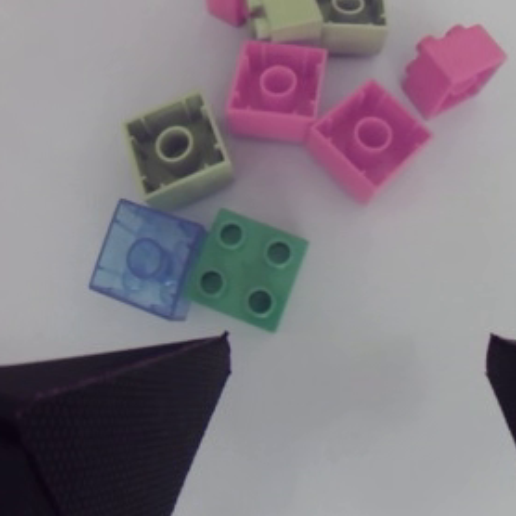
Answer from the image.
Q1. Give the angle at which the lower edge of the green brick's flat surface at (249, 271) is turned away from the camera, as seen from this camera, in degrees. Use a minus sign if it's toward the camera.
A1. -9

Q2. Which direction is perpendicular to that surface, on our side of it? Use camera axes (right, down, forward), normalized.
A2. x=-0.03, y=-0.19, z=-0.98

